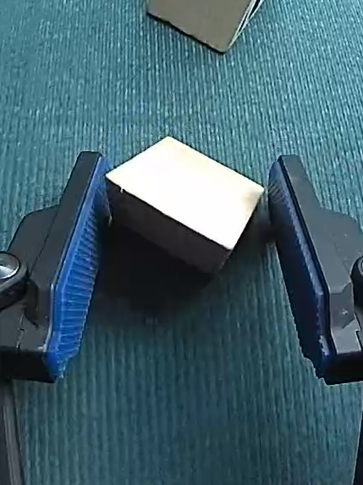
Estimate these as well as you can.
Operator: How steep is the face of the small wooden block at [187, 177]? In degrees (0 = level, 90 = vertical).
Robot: 29°.
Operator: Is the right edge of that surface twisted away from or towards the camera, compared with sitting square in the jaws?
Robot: Away from the camera.
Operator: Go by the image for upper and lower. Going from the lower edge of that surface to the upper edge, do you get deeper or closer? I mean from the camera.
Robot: Deeper.
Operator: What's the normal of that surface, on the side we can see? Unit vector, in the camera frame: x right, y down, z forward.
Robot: (0.18, -0.66, -0.73)
